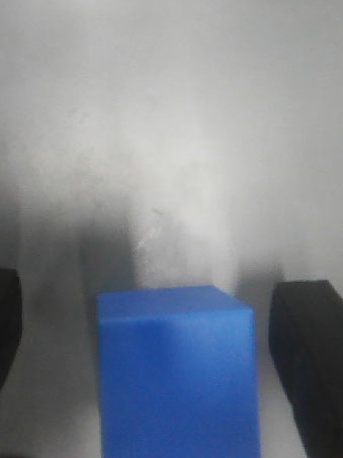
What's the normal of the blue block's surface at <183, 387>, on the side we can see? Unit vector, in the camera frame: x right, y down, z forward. (0.17, 0.00, -0.98)
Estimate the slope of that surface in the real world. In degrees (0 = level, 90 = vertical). 2°.
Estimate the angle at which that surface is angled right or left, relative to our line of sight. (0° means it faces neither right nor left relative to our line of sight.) 12° right.
